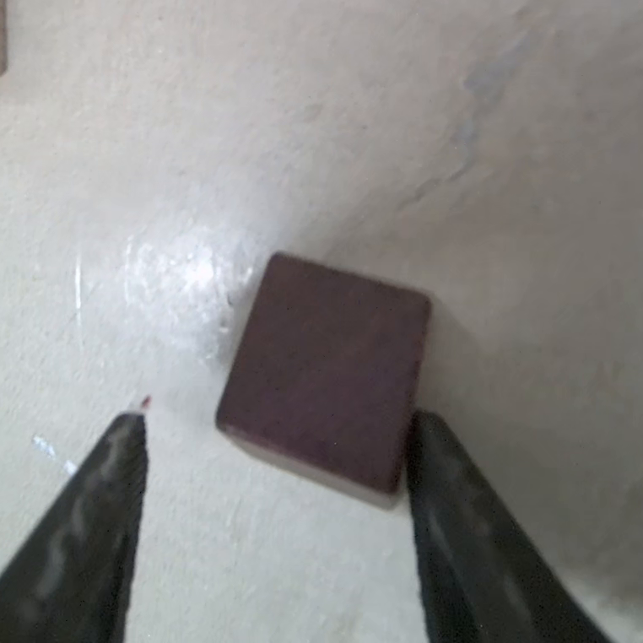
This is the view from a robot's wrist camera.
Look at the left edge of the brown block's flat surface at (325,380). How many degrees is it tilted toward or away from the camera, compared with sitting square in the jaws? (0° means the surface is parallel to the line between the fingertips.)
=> away by 11°
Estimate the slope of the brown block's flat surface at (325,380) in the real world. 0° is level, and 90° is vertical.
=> 35°
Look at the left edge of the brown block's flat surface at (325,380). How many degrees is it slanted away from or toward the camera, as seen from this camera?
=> away by 6°
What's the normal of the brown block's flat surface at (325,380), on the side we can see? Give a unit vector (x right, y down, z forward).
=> [-0.11, -0.13, -0.99]
